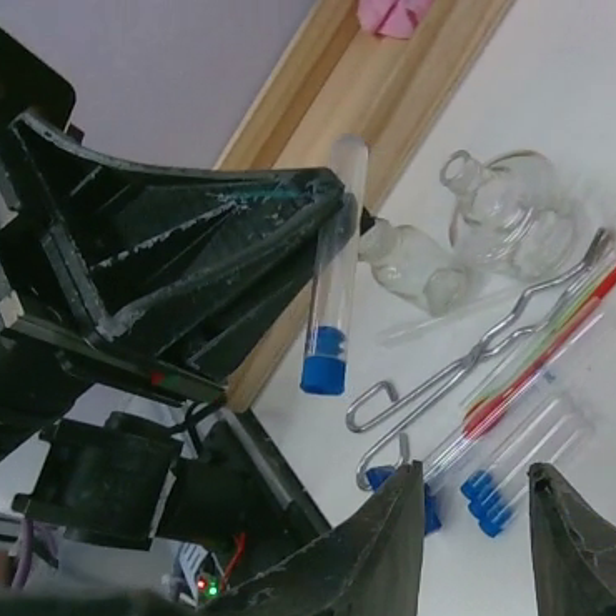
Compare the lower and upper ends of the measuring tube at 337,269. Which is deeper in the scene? The upper end.
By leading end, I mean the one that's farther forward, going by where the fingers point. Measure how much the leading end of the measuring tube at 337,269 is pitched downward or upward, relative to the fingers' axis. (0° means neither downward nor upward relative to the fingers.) Upward by 26°.
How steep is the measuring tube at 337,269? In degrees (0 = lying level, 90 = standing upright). 5°.
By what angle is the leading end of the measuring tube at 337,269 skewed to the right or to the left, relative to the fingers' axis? To the right by 6°.
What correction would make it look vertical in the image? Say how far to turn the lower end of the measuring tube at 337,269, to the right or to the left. Turn it to the right by 9°.
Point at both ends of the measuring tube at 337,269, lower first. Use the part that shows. 317,394 and 358,137
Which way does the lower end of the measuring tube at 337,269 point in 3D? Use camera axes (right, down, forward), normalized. (-0.17, 0.93, -0.32)
